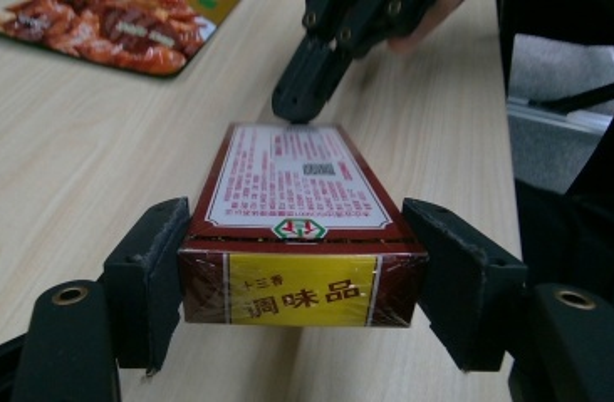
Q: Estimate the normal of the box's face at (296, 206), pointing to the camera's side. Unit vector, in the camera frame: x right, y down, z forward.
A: [0.06, -0.88, -0.48]
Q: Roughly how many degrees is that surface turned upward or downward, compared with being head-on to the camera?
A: upward by 61 degrees
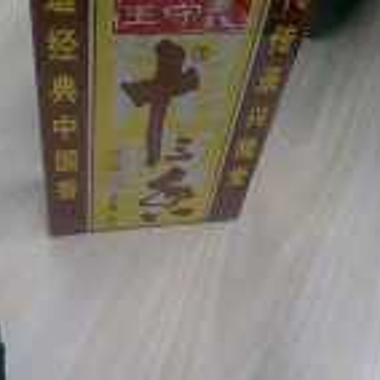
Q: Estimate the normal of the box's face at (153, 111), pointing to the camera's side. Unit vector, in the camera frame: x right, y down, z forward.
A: [0.19, 0.71, -0.68]
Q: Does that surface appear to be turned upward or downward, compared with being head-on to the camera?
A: downward
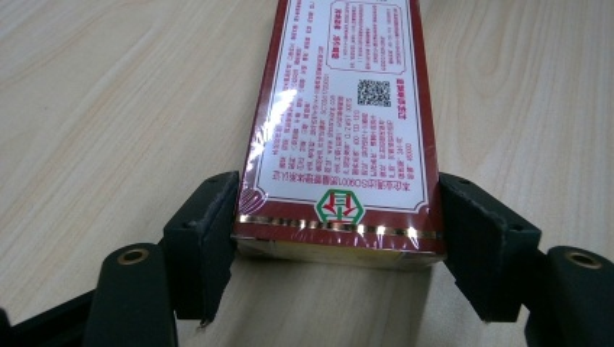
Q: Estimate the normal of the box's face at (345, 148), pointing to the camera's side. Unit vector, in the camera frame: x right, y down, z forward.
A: [0.01, -0.41, -0.91]
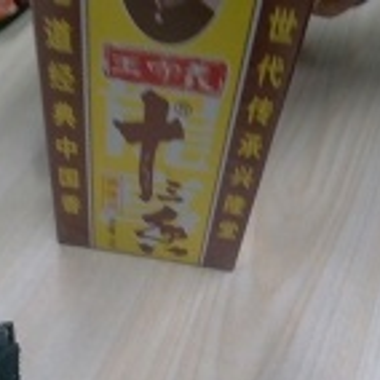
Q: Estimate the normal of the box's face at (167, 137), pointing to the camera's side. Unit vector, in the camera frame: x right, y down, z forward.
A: [-0.11, 0.67, -0.74]
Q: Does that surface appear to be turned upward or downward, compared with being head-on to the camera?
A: downward
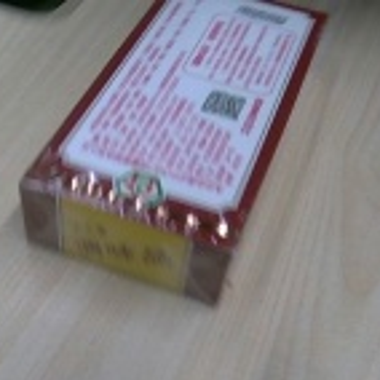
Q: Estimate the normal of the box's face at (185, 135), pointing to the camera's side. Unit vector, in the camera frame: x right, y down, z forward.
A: [0.12, -0.70, -0.70]
